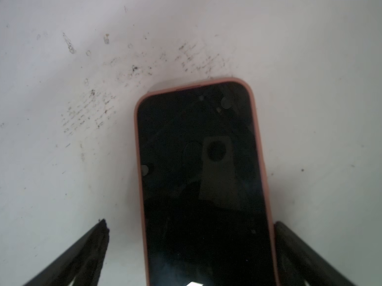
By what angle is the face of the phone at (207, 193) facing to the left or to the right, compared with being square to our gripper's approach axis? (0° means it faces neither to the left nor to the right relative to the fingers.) to the left by 13 degrees
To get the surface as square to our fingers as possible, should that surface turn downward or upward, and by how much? turn it downward by 30 degrees
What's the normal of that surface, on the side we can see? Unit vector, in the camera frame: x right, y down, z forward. [-0.17, -0.01, -0.99]
